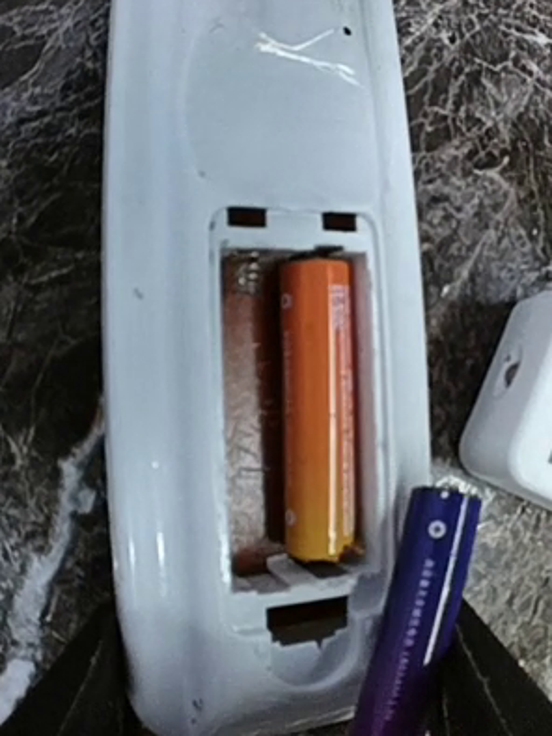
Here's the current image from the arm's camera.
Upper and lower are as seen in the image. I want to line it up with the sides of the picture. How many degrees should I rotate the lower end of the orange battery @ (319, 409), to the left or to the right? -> turn it 1 degree left
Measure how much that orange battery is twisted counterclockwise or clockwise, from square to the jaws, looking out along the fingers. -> 0 degrees
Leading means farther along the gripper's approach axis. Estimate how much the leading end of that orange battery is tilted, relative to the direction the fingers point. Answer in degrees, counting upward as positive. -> 59
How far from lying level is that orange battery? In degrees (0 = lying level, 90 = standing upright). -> 2 degrees
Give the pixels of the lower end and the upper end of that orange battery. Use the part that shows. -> (322, 560) and (315, 259)
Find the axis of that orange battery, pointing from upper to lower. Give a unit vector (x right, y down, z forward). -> [0.02, 1.00, 0.00]
